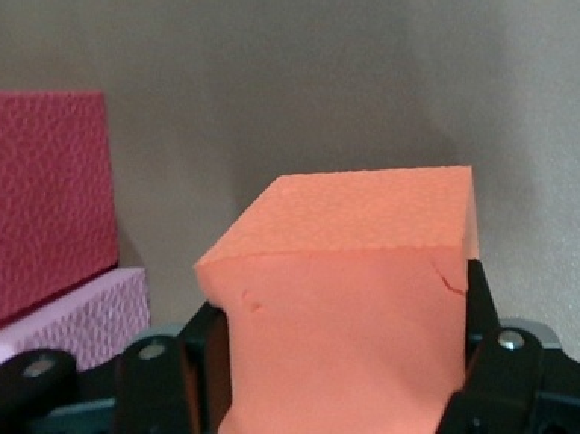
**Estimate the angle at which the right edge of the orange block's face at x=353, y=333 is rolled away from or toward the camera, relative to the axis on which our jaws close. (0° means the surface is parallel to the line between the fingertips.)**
Toward by 5°.

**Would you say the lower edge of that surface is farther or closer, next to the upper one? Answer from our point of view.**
Farther.

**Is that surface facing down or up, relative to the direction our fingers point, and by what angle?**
Up by 2°.

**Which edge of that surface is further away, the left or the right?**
Left.

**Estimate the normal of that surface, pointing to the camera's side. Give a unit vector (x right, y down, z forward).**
[-0.25, 0.31, -0.92]

